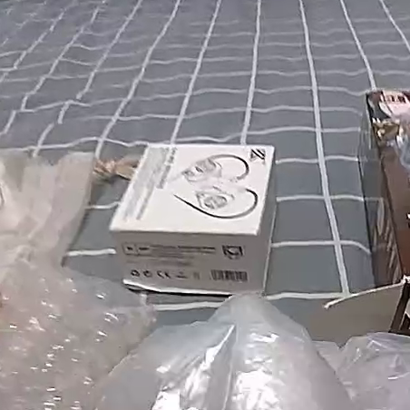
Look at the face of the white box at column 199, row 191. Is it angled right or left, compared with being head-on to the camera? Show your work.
Normal (right, down, forward): [-0.11, -0.77, -0.62]
Result: left
